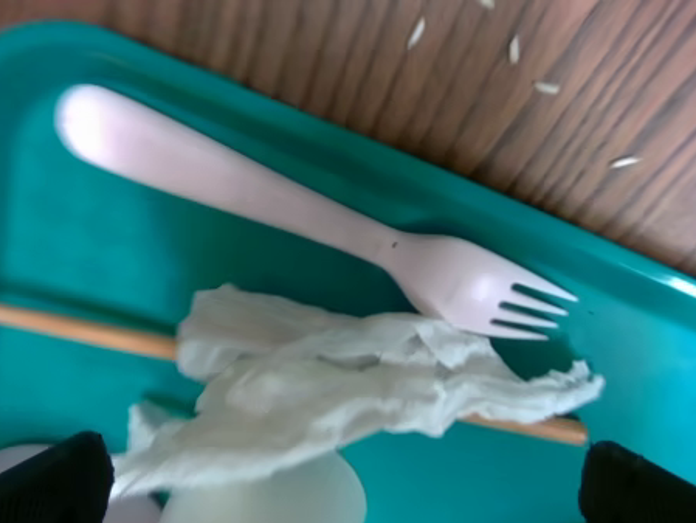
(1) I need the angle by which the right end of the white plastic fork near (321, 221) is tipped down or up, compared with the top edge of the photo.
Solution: Down by 24°.
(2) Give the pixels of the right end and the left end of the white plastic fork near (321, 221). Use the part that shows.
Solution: (562, 328) and (57, 105)
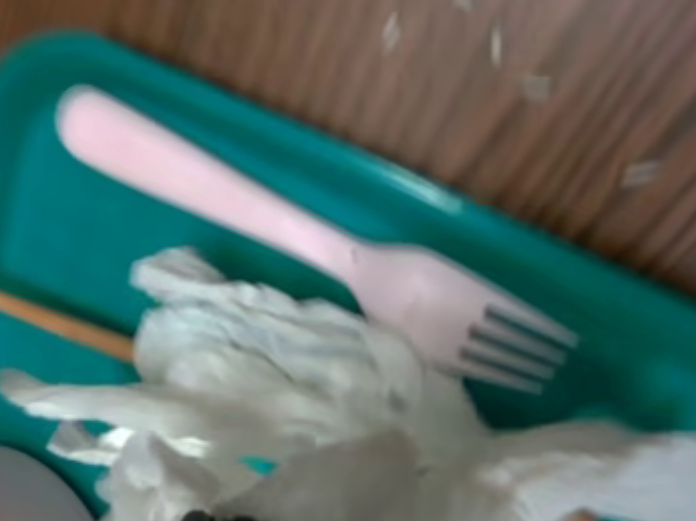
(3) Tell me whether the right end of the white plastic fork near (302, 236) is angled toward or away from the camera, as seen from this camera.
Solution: Toward.
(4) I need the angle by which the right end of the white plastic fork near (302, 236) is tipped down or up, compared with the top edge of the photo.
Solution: Down by 27°.
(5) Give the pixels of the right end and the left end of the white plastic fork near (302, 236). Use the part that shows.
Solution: (558, 369) and (56, 109)
